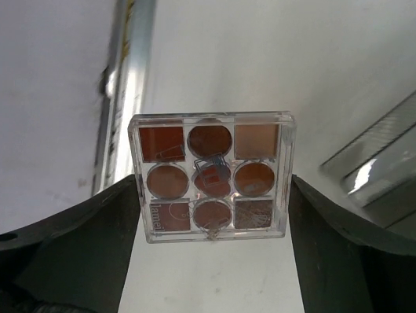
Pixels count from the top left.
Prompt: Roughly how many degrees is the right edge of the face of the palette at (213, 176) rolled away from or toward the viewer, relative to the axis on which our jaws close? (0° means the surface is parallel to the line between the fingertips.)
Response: Away from the viewer by 4°

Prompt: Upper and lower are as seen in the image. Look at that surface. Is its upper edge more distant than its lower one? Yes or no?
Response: No

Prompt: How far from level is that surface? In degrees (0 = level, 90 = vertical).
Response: 14°

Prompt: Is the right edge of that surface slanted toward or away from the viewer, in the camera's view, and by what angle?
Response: Away from the viewer by 1°

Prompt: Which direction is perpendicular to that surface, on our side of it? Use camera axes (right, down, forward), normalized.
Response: x=0.00, y=0.41, z=-0.91

